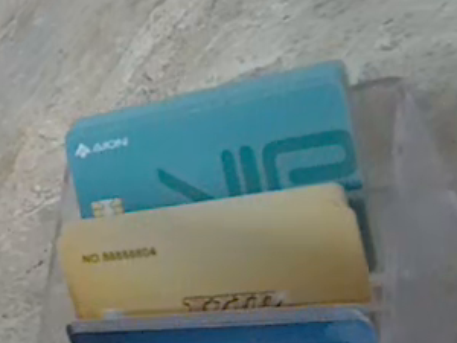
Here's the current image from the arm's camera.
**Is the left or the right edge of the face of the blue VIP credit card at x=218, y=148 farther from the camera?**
left

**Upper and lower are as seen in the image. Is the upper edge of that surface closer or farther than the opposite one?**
closer

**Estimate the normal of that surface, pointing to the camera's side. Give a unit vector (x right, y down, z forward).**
[-0.41, 0.16, -0.90]

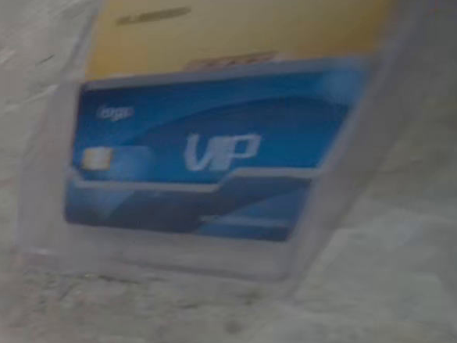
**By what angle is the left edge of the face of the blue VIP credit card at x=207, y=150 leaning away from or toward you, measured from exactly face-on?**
22° away

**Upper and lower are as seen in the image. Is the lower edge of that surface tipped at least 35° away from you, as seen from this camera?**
nope

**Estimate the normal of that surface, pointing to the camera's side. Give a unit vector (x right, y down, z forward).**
[-0.34, 0.35, -0.87]

